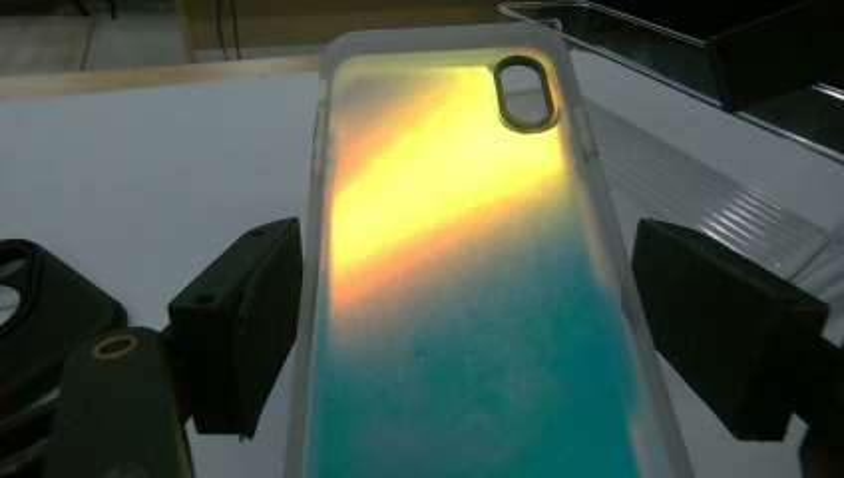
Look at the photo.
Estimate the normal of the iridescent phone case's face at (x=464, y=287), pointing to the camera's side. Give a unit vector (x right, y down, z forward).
x=-0.04, y=-0.47, z=-0.88
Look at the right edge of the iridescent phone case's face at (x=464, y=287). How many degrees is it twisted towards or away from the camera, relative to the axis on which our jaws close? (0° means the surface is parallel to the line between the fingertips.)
Towards by 2°
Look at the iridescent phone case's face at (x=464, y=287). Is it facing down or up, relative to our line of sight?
Up
